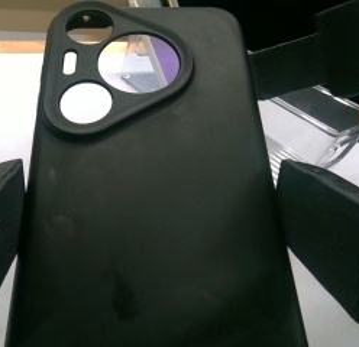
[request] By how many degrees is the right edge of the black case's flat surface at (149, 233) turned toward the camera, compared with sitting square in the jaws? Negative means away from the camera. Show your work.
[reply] Normal (right, down, forward): (0.19, -0.35, -0.92)
Line between the fingertips: (0.98, 0.00, 0.19)
Result: 0
